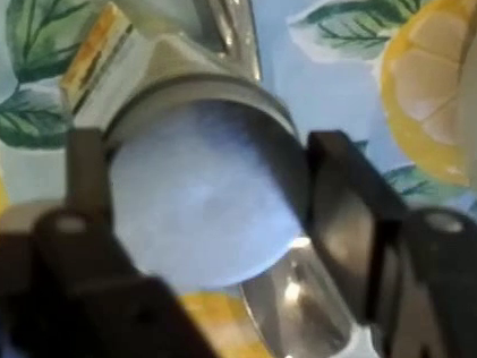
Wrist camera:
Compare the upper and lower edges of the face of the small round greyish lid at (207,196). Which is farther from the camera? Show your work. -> Normal (right, down, forward): [0.16, 0.25, -0.95]
Result: lower
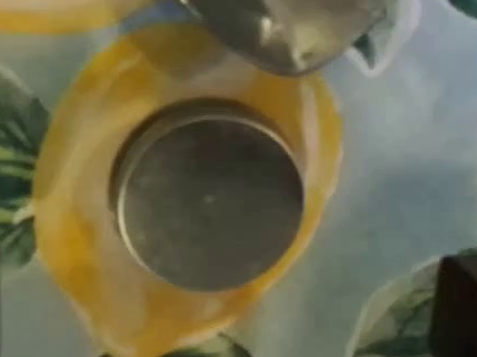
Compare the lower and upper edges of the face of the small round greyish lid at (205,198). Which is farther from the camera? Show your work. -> Normal (right, down, forward): [0.17, 0.35, -0.92]
Result: lower
